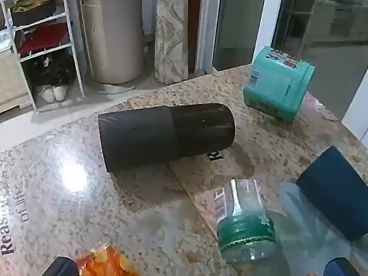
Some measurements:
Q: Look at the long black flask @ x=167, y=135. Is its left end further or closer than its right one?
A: closer
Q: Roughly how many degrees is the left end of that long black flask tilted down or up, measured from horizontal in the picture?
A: down by 9 degrees
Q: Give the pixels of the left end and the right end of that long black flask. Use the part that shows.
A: x=100, y=146 and x=235, y=125
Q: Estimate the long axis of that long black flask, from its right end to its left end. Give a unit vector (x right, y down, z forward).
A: x=-0.95, y=0.14, z=-0.28
